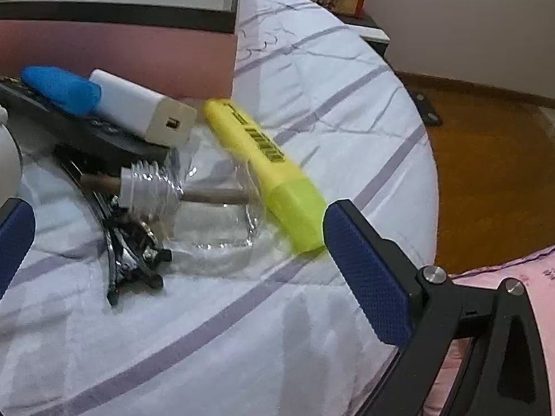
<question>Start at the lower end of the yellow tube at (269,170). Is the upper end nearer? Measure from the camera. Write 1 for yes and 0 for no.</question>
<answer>0</answer>
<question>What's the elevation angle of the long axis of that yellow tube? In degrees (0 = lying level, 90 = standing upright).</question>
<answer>2 deg</answer>
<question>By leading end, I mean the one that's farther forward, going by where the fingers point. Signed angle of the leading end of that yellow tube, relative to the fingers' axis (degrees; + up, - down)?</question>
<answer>23</answer>
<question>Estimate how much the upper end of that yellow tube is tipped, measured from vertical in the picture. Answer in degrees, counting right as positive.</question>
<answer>-36</answer>
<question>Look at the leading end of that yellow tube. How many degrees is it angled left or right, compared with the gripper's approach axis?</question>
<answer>left by 22 deg</answer>
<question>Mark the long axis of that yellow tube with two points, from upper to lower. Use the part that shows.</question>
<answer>(213,95) and (323,245)</answer>
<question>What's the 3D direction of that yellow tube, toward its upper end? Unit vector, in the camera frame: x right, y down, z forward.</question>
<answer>(-0.52, -0.75, 0.40)</answer>
